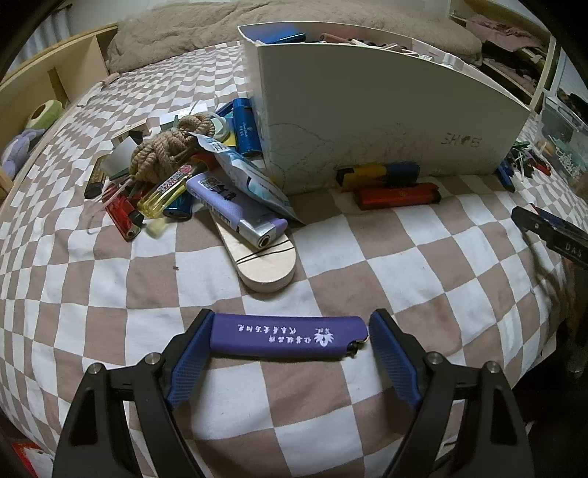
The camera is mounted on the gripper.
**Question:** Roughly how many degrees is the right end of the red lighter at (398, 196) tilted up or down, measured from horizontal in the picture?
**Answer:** 7 degrees up

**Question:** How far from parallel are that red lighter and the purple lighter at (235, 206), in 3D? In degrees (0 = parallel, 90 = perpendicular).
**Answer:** 56 degrees

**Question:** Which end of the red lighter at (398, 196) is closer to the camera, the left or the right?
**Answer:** The left end

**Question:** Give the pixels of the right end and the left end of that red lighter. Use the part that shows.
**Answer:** (440, 192) and (355, 202)

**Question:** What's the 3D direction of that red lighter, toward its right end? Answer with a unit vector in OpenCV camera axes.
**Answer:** (0.98, -0.19, 0.10)

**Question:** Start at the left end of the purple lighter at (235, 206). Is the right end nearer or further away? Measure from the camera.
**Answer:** Nearer

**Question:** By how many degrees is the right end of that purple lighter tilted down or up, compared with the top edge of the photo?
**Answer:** 39 degrees down

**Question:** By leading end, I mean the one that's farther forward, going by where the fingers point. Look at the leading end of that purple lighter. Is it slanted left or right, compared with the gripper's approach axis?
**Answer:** Left

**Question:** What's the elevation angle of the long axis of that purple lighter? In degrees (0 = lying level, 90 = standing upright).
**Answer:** 1 degree

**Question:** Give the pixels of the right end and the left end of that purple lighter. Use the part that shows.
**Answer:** (277, 241) and (193, 172)

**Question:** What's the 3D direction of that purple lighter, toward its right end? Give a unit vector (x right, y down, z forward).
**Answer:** (0.73, 0.57, -0.38)

